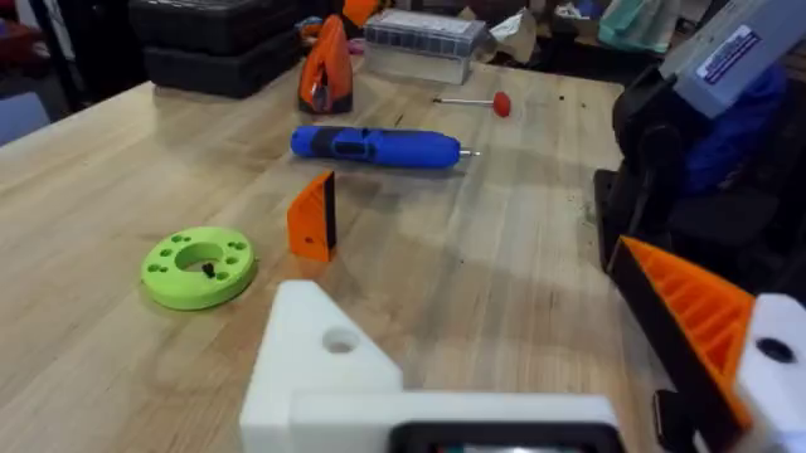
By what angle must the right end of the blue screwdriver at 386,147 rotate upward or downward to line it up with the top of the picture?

turn it up by 4 degrees

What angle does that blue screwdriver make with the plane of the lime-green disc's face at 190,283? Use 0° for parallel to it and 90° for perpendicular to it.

2 degrees

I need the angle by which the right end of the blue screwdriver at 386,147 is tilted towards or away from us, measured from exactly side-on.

towards by 7 degrees

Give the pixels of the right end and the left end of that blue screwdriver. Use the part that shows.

479,154 and 291,140

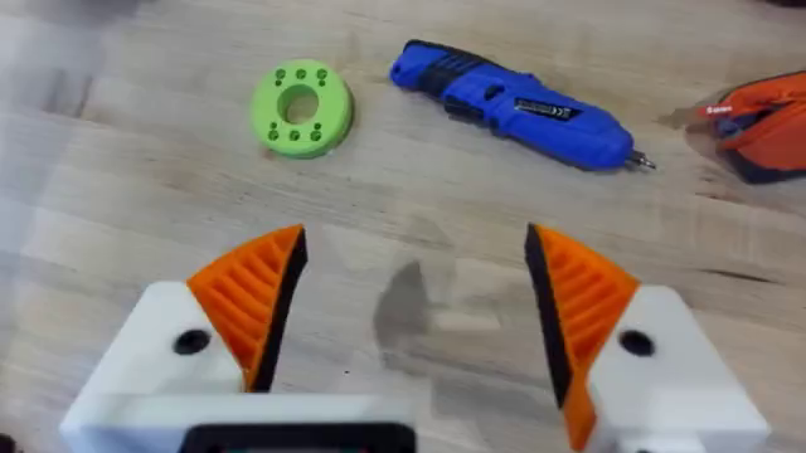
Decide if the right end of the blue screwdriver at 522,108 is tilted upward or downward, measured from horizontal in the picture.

down

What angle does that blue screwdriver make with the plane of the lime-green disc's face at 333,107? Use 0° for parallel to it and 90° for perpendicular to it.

2 degrees

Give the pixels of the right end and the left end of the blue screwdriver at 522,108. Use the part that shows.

654,169 and 398,51

